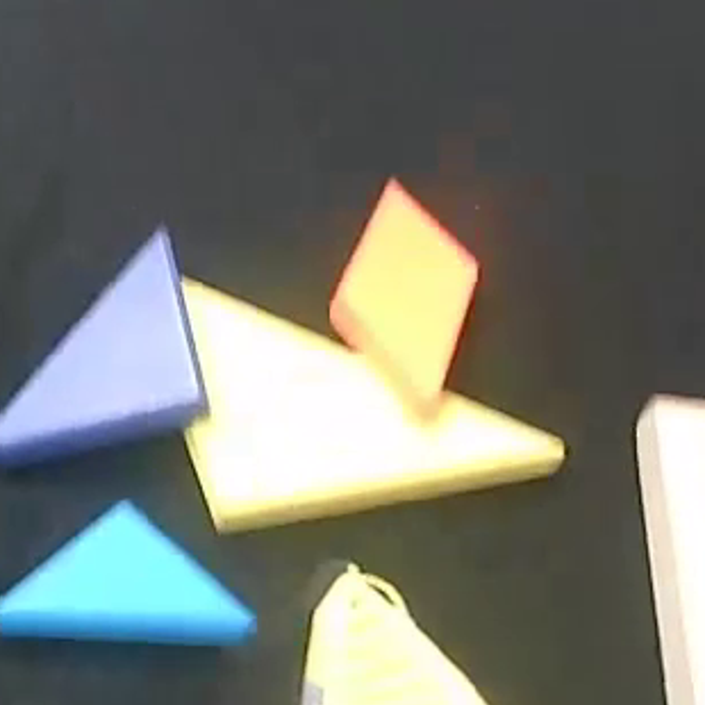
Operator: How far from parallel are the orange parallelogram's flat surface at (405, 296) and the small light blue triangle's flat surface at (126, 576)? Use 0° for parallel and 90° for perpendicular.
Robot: 10 degrees
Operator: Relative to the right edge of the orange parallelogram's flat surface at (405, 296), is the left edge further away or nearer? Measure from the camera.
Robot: nearer
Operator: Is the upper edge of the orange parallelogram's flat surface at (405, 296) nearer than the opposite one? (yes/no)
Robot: no
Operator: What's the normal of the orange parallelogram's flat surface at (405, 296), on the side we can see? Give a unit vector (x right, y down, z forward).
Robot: [0.21, -0.71, -0.67]
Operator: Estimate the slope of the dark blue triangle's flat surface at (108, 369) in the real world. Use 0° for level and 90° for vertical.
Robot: 12 degrees
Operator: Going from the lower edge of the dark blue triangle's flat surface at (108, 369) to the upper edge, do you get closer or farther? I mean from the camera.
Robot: farther
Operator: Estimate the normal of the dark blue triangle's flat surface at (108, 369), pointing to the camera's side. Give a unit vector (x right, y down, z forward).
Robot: [0.03, -0.54, -0.84]
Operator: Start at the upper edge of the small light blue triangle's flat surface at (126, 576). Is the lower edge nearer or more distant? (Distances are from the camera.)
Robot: nearer
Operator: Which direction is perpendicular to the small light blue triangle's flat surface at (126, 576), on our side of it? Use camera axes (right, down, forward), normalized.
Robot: [0.20, -0.58, -0.79]
